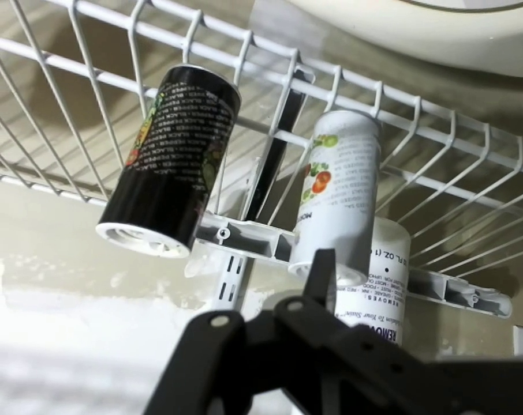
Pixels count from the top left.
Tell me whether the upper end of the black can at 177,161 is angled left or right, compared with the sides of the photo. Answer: right
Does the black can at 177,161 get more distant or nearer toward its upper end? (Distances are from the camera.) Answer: more distant
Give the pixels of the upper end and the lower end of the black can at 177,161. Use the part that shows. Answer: 213,72 and 140,252
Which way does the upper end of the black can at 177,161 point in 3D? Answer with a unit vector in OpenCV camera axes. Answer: (0.27, -0.91, 0.32)
